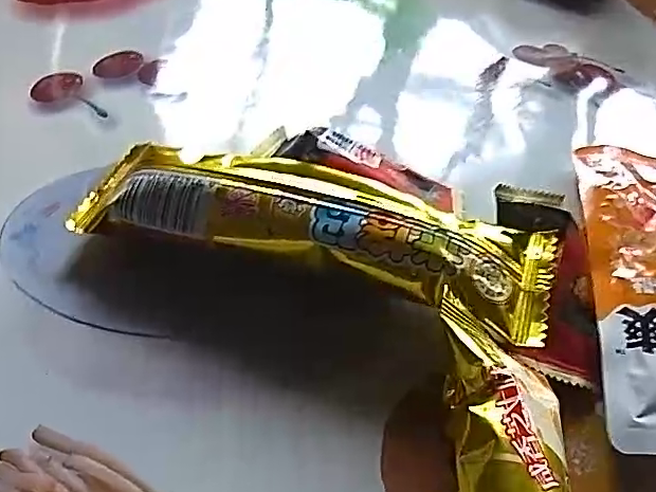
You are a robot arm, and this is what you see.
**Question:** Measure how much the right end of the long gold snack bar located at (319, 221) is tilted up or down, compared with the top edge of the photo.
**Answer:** 14° down.

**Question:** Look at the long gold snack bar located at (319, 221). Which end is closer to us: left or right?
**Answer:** The right end.

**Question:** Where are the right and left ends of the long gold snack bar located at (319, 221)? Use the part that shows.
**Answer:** (560, 287) and (79, 169)

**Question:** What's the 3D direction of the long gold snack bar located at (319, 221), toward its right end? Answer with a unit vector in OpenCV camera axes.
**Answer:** x=0.95, y=0.25, z=-0.19

